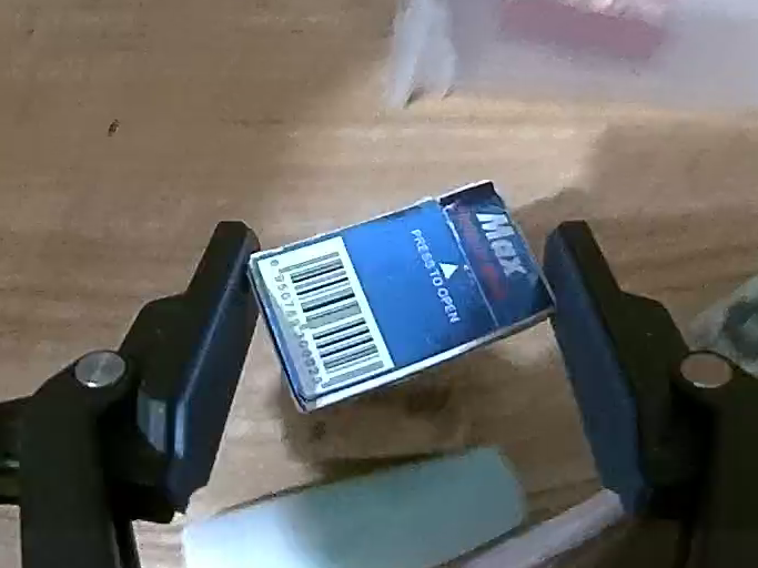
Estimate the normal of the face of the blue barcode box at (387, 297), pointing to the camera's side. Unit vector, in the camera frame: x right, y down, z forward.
(0.08, -0.31, -0.95)
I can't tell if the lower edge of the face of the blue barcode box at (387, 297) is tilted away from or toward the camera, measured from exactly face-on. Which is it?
Toward the camera
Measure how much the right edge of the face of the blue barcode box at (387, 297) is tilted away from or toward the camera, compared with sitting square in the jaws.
5° away from the camera
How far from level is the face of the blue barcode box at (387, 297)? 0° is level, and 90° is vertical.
8°
